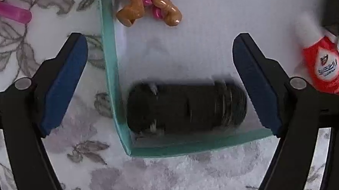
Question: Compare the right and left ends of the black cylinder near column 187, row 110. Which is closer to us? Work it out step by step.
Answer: Ends: right column 247, row 99; left column 126, row 114
Axis, left to right (right, down, forward): (0.99, -0.09, 0.09)
Result: Left.

